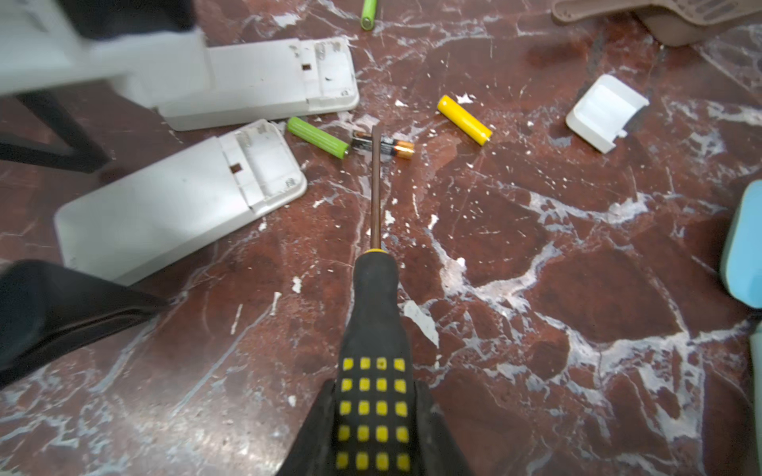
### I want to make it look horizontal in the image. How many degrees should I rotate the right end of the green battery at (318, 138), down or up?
turn it up by 28°

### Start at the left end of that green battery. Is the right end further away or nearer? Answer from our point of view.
nearer

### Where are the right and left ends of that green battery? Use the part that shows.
(347, 153) and (287, 121)

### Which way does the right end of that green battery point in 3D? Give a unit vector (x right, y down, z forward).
[0.88, 0.47, -0.10]

